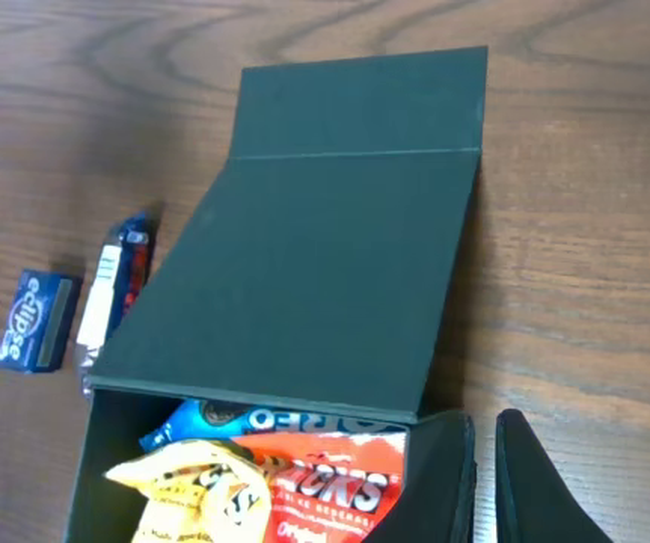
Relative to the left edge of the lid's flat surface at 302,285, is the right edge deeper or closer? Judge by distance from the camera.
Closer
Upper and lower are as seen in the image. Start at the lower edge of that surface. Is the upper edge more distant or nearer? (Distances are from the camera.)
More distant
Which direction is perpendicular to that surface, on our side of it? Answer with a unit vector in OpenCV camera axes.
[-0.39, -0.59, -0.70]
